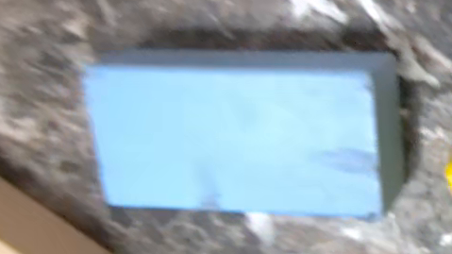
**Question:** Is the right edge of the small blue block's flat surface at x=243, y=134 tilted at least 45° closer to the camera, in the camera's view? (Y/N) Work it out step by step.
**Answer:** Normal (right, down, forward): (-0.51, 0.31, -0.80)
Result: N

